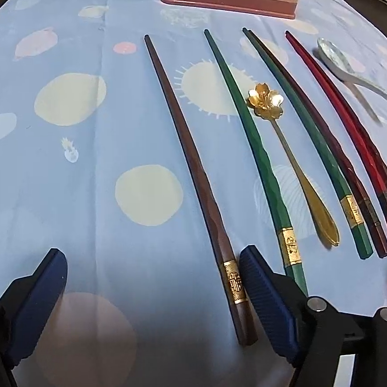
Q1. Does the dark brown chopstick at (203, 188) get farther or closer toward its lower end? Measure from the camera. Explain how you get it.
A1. Ends: lower (249, 345); upper (146, 35)
Axis, upper to lower (right, down, forward): (0.27, 0.86, -0.44)
Result: Closer.

